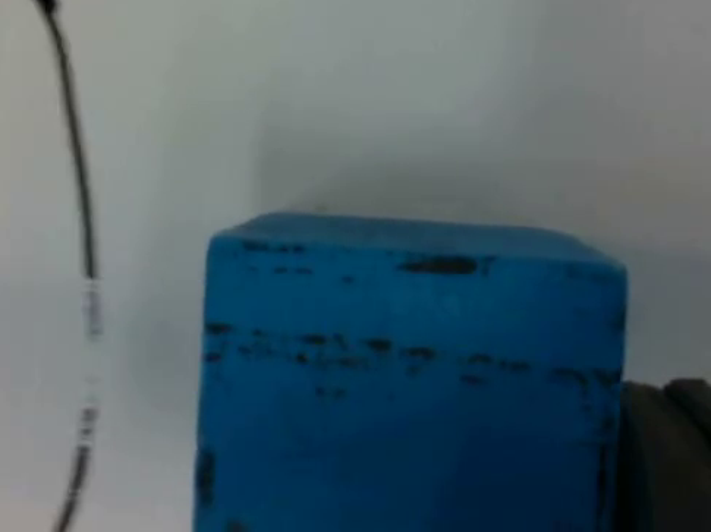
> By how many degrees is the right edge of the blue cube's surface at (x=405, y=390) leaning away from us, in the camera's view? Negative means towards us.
-2
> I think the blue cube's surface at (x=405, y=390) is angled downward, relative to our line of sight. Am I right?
Yep
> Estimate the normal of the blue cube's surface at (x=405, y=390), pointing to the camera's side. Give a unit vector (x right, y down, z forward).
[-0.09, 0.07, -0.99]
